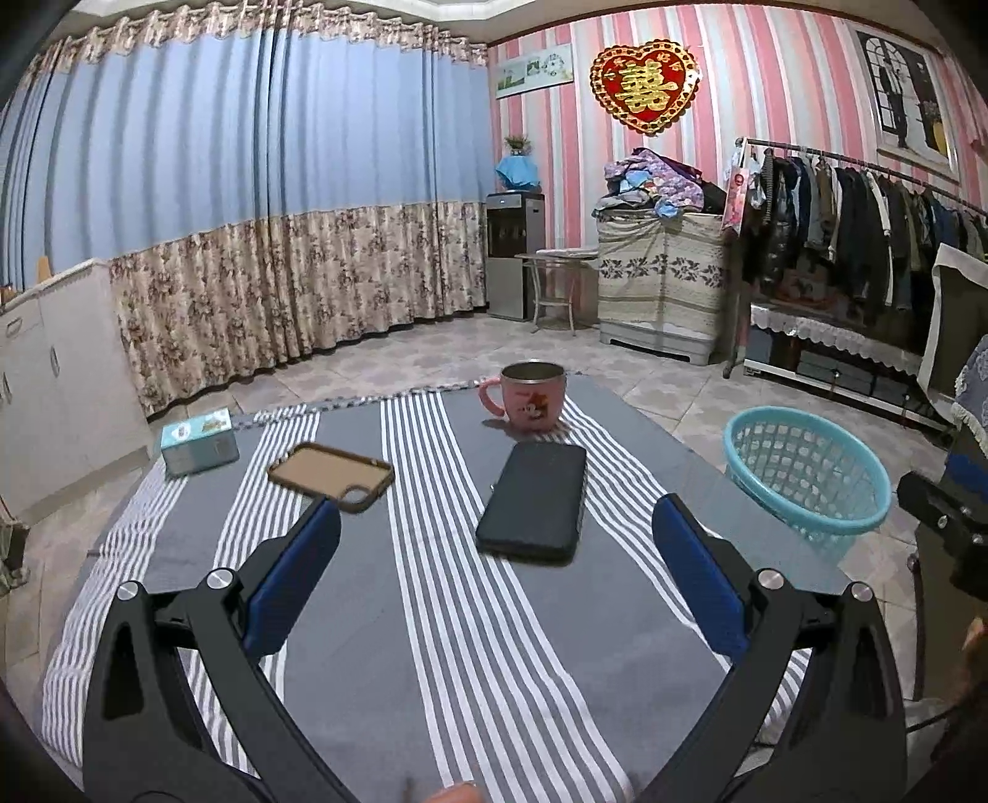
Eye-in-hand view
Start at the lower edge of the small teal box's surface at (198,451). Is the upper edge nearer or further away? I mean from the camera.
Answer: nearer
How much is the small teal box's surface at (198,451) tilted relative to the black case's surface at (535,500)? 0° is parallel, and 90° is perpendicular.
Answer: 88 degrees
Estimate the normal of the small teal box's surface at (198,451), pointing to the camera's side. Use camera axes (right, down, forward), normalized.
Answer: [0.67, 0.25, -0.70]
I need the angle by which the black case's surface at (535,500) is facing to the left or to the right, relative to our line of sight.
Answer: 0 degrees
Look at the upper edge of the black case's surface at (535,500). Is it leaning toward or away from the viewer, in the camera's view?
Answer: away
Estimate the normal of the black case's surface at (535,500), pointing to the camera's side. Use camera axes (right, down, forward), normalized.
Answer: [-0.05, -0.90, -0.42]
